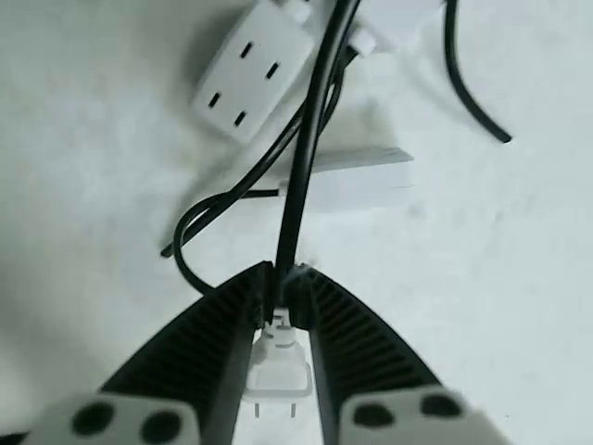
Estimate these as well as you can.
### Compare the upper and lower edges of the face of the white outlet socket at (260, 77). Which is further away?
lower

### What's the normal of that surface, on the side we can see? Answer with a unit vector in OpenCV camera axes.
x=0.11, y=0.48, z=-0.87

